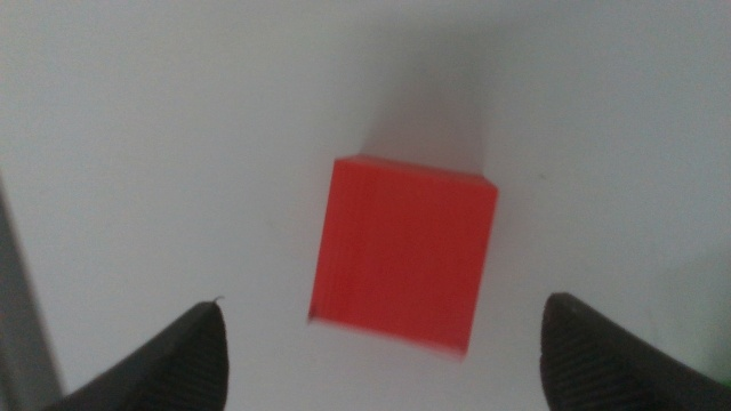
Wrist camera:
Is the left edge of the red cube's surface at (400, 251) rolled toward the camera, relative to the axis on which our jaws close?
no
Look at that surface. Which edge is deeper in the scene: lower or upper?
lower
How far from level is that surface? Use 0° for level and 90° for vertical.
4 deg
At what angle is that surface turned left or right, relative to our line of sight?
6 deg left
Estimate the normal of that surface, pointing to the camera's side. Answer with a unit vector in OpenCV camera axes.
[-0.16, 0.07, -0.98]
